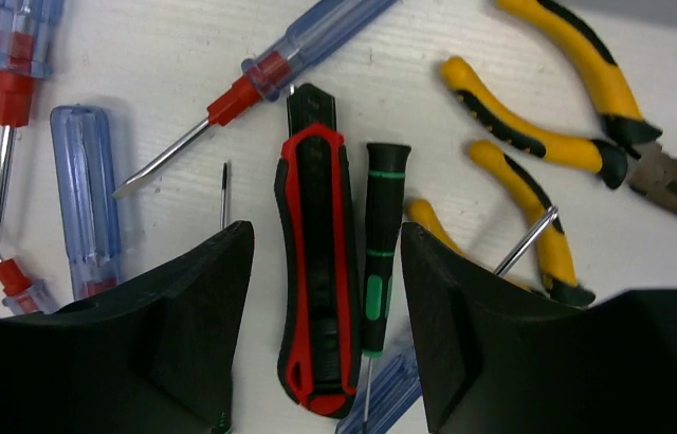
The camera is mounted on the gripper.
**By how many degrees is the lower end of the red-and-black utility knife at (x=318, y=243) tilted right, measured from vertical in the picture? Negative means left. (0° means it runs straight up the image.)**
2

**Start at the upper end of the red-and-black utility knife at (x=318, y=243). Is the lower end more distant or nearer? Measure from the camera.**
More distant

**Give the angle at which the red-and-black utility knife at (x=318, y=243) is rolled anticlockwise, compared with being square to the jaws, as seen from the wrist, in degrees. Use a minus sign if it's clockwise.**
1

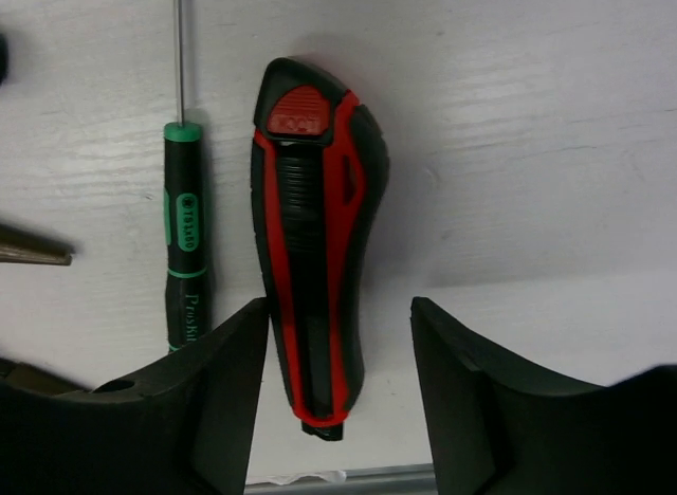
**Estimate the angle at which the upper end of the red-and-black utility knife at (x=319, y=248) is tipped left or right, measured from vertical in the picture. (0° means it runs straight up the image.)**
1° left

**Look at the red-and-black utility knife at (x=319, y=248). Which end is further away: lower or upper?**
Lower

